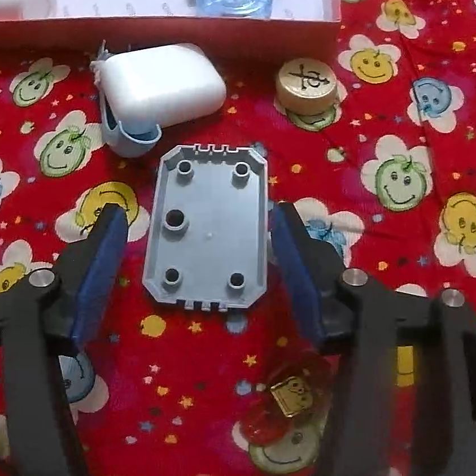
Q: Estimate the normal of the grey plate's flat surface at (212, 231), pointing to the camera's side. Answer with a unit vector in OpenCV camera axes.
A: (0.03, -0.27, -0.96)
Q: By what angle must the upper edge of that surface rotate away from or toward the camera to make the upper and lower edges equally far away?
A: Turn it toward the camera by 17 deg.
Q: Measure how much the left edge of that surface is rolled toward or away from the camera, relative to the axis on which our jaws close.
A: Away by 4 deg.
